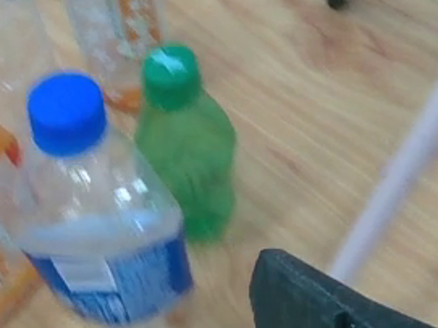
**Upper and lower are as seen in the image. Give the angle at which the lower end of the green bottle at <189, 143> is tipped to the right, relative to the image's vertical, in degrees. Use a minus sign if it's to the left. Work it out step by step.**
Ends: lower <220, 238>; upper <158, 48>
Result: 18

